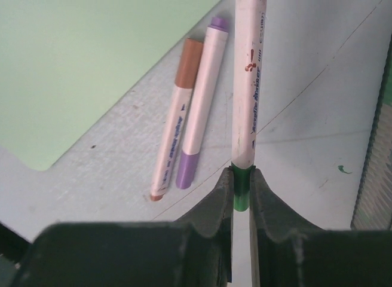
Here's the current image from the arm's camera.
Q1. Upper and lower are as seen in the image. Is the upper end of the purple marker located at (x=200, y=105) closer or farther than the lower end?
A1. Closer.

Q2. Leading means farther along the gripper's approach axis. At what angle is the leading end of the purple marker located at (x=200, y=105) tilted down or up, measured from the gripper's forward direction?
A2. 61° up.

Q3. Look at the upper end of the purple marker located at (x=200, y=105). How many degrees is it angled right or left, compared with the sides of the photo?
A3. 12° right.

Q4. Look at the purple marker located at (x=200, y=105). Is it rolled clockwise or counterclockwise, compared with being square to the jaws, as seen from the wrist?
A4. Clockwise.

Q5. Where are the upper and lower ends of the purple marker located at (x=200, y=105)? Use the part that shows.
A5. (x=219, y=17) and (x=183, y=189)

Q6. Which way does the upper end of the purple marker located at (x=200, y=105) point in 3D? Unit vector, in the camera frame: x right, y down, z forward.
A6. (0.19, -0.89, -0.41)

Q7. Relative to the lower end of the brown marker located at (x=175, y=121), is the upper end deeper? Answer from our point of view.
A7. No.

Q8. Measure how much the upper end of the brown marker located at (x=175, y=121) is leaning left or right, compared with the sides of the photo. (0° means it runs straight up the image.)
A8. 14° right.

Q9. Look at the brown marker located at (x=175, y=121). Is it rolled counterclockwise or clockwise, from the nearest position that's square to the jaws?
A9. Clockwise.

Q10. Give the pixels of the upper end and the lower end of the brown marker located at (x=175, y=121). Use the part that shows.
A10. (x=195, y=40) and (x=156, y=201)

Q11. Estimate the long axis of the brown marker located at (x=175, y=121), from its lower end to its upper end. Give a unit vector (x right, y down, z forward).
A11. (0.25, -0.88, -0.40)

